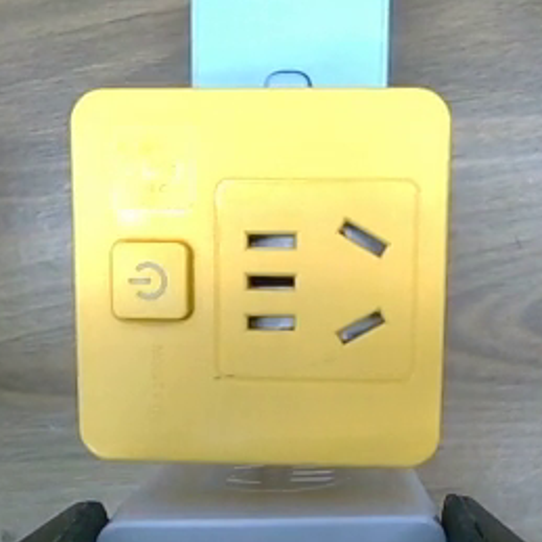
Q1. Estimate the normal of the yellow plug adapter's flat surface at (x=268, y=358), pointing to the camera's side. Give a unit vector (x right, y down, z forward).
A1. x=-0.10, y=0.01, z=-1.00

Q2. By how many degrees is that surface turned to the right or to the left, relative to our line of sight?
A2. to the left by 6 degrees

